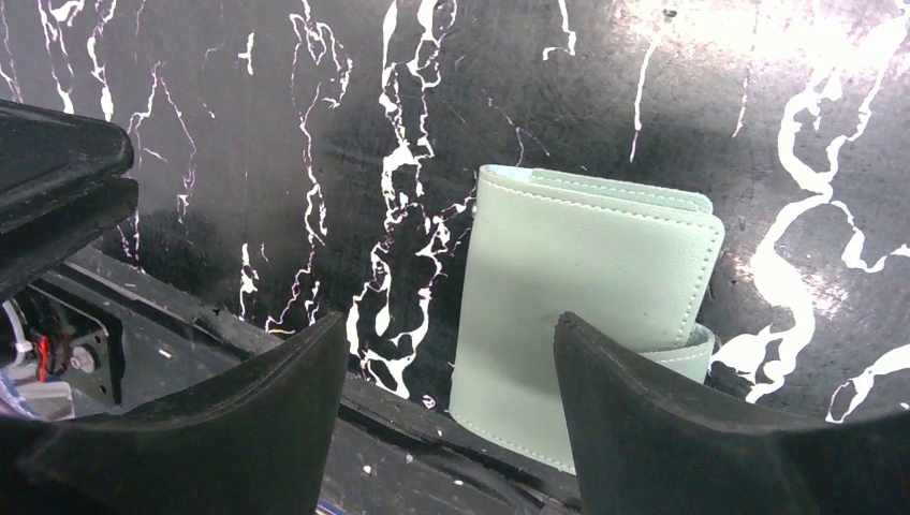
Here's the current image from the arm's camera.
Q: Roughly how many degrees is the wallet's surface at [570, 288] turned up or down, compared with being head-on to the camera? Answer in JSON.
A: {"direction": "down", "degrees": 23}
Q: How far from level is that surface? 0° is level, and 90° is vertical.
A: 4 degrees.
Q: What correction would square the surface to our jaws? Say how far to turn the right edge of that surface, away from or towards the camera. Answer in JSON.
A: {"turn": "away", "degrees": 26}
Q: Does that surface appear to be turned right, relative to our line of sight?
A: No.
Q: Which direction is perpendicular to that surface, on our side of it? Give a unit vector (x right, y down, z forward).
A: x=-0.42, y=0.33, z=-0.85
